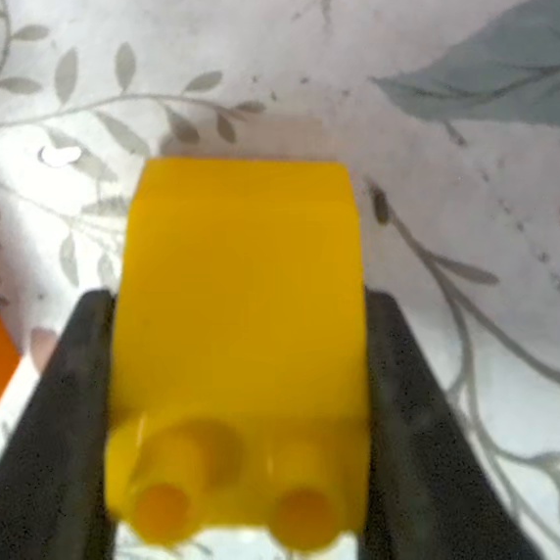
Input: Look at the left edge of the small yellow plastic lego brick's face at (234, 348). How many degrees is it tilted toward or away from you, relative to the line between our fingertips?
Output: Away by 3 degrees
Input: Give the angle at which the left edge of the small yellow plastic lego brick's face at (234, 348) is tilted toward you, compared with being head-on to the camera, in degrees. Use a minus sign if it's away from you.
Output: -3
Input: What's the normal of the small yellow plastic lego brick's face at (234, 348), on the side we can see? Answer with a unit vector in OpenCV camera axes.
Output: (0.01, -0.04, -1.00)
